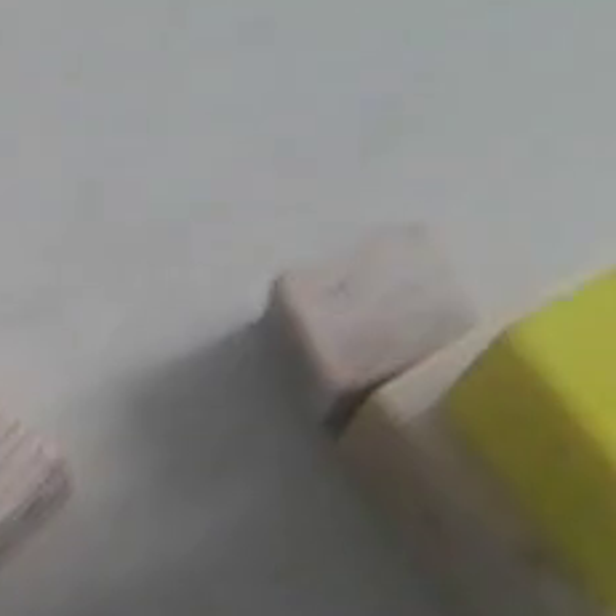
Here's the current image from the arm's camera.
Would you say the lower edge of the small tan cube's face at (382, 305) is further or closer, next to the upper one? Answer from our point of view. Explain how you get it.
Normal (right, down, forward): [0.07, -0.35, -0.93]
Result: closer
